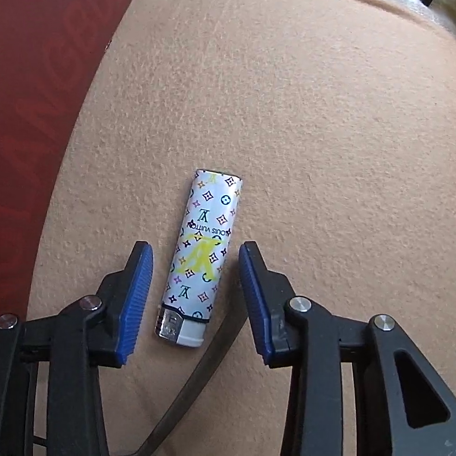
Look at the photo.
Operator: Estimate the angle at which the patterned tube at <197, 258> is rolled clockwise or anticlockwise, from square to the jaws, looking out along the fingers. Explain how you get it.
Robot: Ends: upper <216, 171>; lower <177, 344>
Axis, lower to upper (right, down, forward): [0.20, -0.98, 0.08]
Fingers: [-0.11, -0.43, 0.90]
Result: clockwise by 14°
